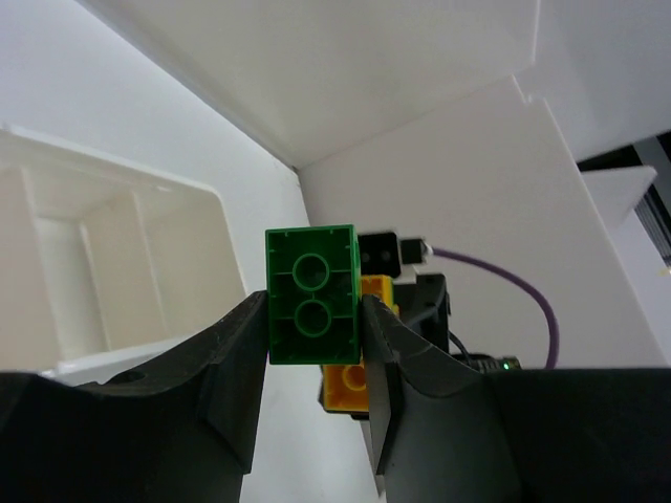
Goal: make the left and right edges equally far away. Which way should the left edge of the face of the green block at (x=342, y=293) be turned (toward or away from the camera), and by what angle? turn it 6 degrees toward the camera
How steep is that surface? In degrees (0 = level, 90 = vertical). 76 degrees
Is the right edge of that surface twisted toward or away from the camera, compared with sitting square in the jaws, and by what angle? 6 degrees toward
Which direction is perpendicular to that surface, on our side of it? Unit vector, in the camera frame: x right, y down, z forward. x=-0.12, y=-0.15, z=-0.98
